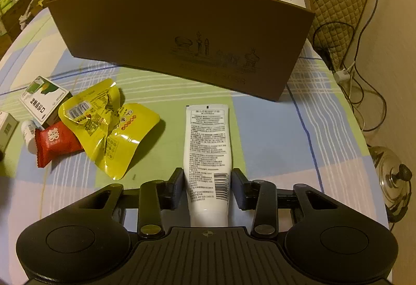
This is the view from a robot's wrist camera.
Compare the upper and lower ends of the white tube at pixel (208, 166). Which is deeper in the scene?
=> upper
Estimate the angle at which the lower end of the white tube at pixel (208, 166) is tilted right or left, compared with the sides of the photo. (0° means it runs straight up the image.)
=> 2 deg right
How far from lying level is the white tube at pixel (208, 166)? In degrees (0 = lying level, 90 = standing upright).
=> 6 deg
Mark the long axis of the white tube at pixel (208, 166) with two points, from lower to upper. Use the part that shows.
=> (210, 227) and (206, 104)
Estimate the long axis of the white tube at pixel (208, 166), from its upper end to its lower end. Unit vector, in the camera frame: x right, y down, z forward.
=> [0.03, 0.85, -0.53]
